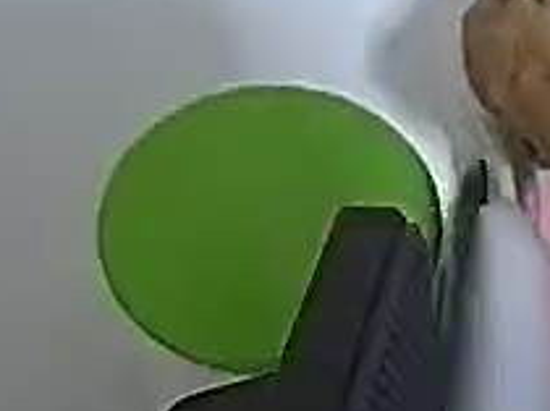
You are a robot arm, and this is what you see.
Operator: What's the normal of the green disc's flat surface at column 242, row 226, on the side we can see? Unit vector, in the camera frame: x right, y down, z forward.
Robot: (-0.07, -0.53, -0.85)
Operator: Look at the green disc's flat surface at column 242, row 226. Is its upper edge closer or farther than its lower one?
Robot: farther
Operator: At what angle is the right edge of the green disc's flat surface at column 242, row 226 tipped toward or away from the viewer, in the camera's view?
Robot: toward by 6°
